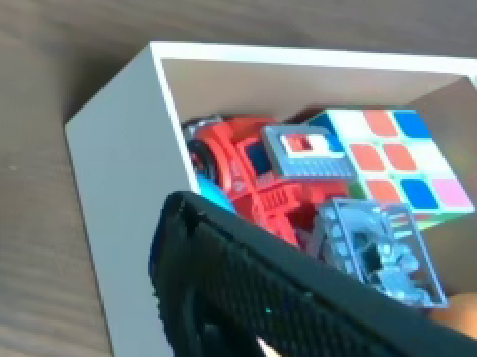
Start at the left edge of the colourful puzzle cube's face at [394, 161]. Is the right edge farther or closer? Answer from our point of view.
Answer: farther
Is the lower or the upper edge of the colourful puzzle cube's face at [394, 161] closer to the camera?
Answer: the lower edge
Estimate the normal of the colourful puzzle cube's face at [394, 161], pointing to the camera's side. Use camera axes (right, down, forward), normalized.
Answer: x=0.53, y=-0.37, z=-0.76
